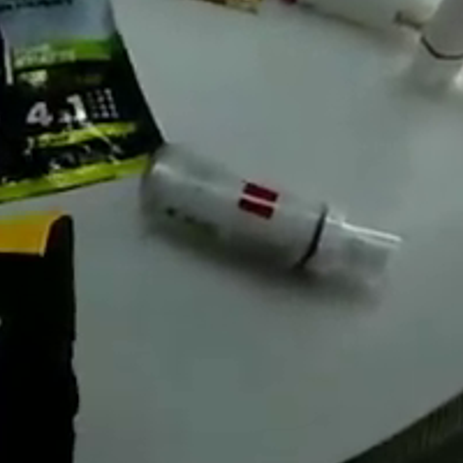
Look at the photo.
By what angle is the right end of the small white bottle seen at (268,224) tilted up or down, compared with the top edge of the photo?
21° down.
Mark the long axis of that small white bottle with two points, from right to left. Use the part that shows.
(392,266) and (147,171)
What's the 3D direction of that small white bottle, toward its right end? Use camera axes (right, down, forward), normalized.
x=0.92, y=0.38, z=-0.03
